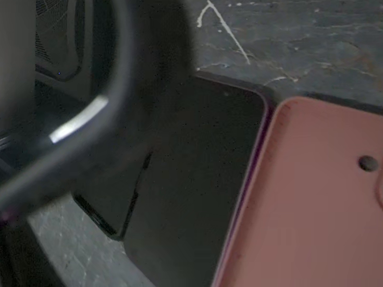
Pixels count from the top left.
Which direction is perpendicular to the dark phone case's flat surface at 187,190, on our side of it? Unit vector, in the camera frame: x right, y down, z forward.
[-0.59, -0.25, -0.76]

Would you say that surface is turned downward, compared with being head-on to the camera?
no

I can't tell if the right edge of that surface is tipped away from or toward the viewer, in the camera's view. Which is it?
toward

